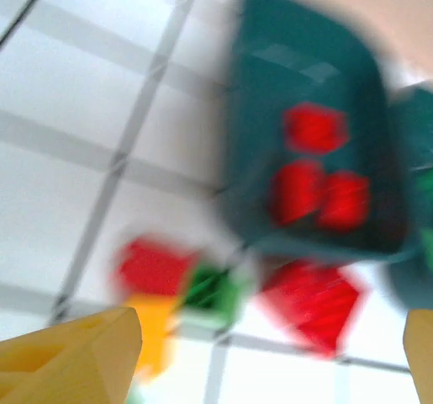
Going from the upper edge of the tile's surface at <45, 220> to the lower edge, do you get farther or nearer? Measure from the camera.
Nearer
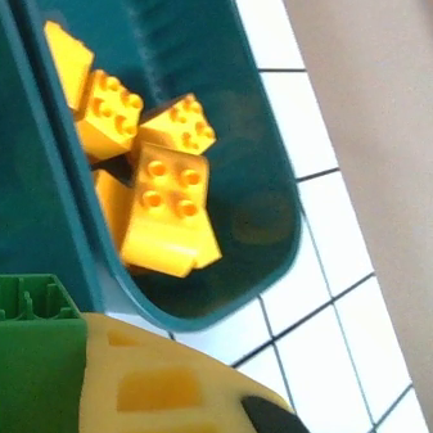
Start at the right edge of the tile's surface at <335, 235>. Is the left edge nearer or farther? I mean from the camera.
Nearer
